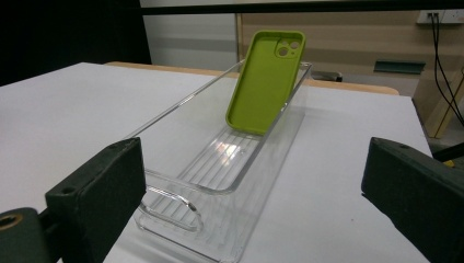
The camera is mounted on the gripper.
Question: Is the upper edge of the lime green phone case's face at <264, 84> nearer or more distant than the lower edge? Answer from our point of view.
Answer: more distant

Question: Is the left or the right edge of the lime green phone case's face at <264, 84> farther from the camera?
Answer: the left edge

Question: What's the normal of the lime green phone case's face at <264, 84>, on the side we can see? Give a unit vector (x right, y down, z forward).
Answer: (-0.28, -0.34, -0.90)

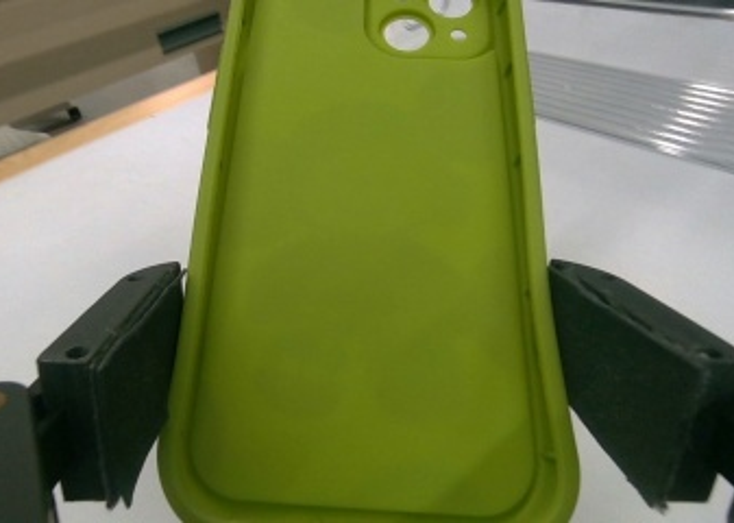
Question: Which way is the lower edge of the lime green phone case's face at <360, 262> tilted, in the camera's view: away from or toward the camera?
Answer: toward the camera

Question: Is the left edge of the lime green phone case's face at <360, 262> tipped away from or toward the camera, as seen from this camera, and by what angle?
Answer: 2° toward the camera

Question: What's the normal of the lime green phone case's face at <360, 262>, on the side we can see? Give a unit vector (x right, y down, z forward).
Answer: (0.05, -0.32, -0.95)

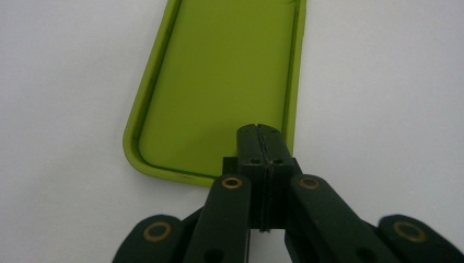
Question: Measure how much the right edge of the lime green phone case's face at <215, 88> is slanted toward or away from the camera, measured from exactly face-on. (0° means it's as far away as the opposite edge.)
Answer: 1° away from the camera

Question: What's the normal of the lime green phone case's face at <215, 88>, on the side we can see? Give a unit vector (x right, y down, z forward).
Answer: (0.08, -0.30, -0.95)

